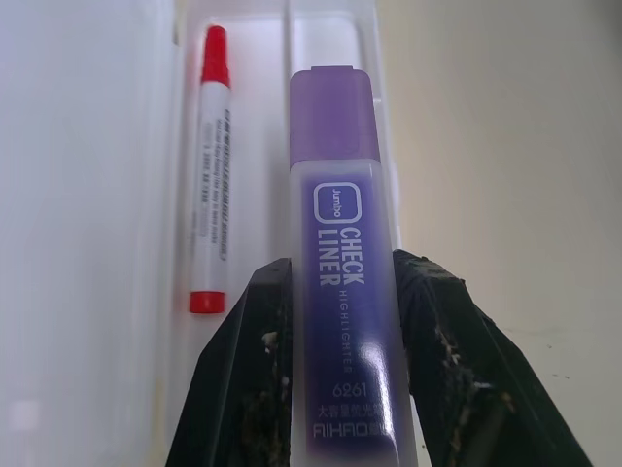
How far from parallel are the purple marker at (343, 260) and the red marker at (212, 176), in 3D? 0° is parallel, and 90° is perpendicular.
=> 11°
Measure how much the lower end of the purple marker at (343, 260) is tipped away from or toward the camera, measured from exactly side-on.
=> 25° toward
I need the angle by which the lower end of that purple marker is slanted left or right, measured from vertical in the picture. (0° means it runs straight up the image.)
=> 3° right
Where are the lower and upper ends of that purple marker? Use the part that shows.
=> (353, 466) and (333, 66)
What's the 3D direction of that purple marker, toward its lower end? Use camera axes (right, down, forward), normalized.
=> [0.02, 0.92, -0.40]
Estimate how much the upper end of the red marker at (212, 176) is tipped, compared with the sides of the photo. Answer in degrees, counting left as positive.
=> -1
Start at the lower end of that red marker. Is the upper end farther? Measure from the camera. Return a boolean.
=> true
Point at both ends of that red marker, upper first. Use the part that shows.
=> (216, 26) and (209, 313)
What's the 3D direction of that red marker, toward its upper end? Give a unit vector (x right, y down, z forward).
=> [-0.04, -0.97, 0.22]
